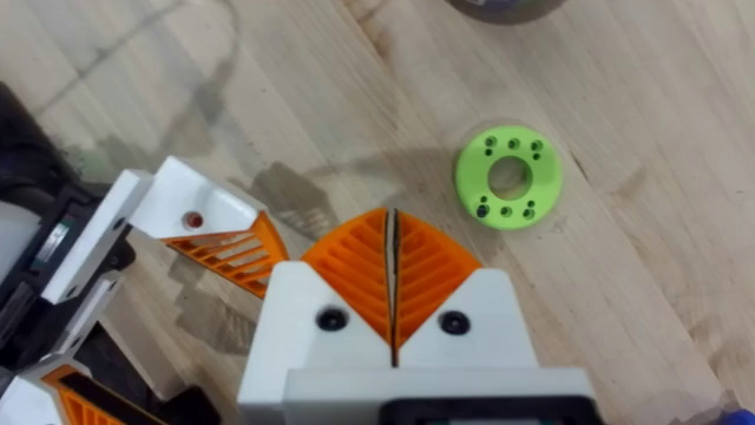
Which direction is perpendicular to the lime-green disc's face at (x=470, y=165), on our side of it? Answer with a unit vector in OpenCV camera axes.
(-0.05, 0.13, -0.99)

